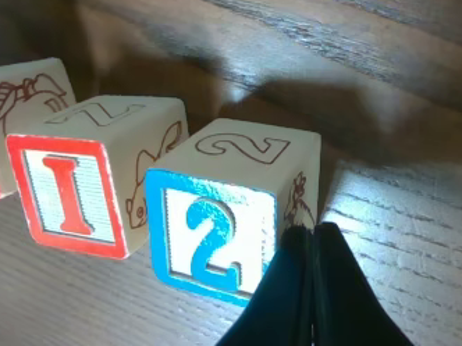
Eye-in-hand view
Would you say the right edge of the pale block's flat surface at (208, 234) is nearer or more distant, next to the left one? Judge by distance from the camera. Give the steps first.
Normal (right, down, forward): (-0.44, 0.42, -0.80)
Result: nearer

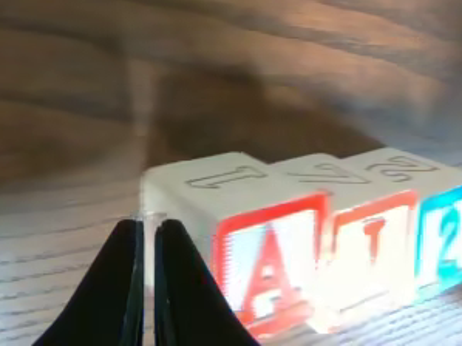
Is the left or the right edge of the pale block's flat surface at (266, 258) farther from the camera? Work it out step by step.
Normal (right, down, forward): (0.60, 0.28, -0.75)
Result: right

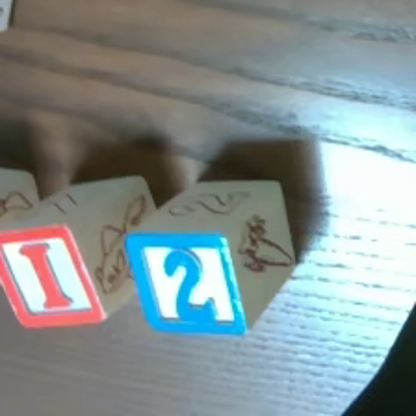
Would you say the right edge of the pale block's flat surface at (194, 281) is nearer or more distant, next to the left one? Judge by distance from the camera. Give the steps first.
Normal (right, down, forward): (-0.49, 0.42, -0.76)
Result: nearer

